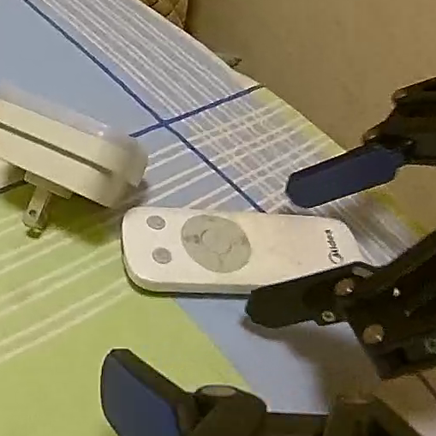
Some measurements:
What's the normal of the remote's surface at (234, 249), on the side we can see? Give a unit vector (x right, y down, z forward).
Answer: [0.31, -0.62, -0.72]
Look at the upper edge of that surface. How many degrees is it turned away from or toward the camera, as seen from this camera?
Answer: 38 degrees away
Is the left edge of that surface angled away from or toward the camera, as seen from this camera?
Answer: toward
